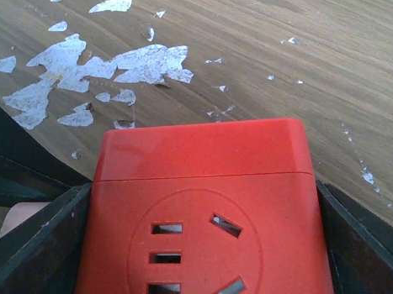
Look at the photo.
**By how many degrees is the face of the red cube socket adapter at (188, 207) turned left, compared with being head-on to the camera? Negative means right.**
11

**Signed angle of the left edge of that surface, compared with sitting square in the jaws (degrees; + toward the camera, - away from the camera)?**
-8

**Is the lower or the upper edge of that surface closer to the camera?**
lower

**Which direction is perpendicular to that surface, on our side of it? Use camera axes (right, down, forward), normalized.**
x=-0.16, y=-0.35, z=-0.92

